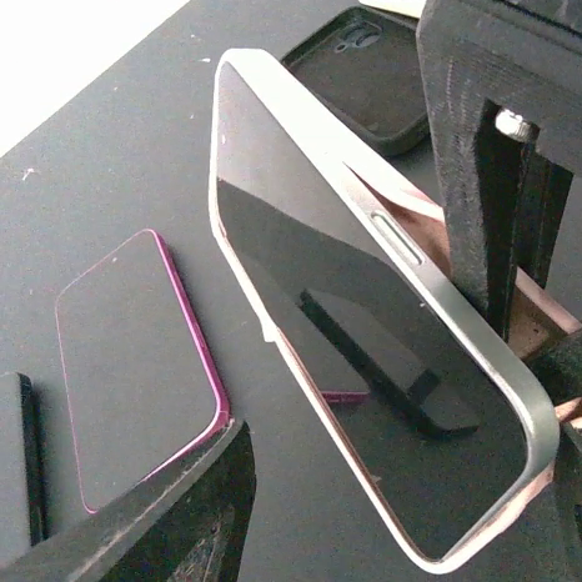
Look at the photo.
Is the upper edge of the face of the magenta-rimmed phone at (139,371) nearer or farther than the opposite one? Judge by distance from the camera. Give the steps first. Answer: Normal (right, down, forward): (-0.49, -0.49, -0.72)
Result: farther
